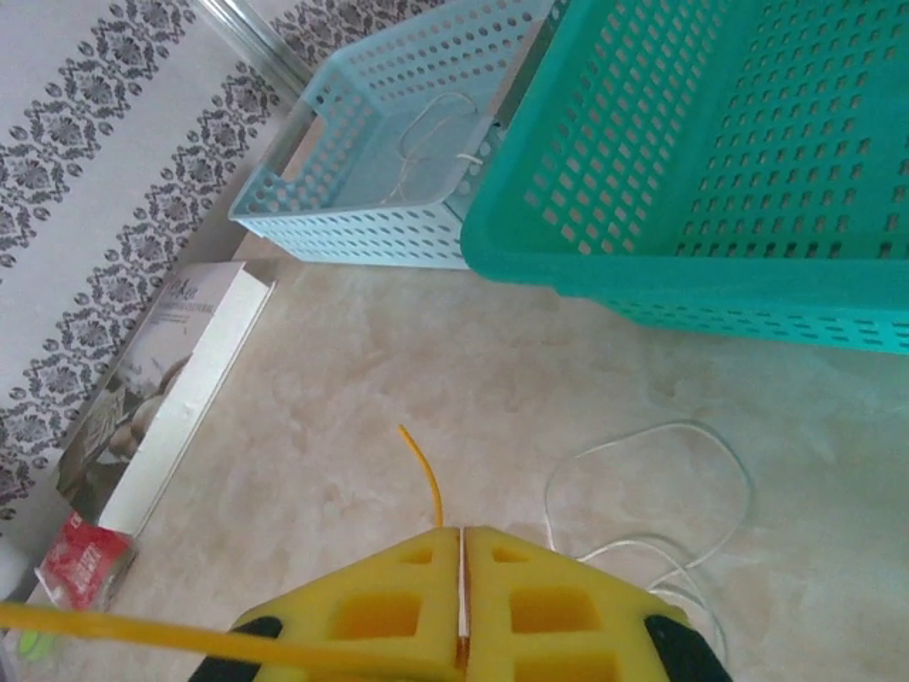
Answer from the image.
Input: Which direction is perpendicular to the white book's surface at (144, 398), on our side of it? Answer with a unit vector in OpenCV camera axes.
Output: [-0.57, -0.47, -0.67]
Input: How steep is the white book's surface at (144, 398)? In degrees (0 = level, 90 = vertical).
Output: 1°
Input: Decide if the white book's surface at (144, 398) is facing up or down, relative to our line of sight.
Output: Up
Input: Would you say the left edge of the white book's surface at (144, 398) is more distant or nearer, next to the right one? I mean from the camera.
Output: More distant
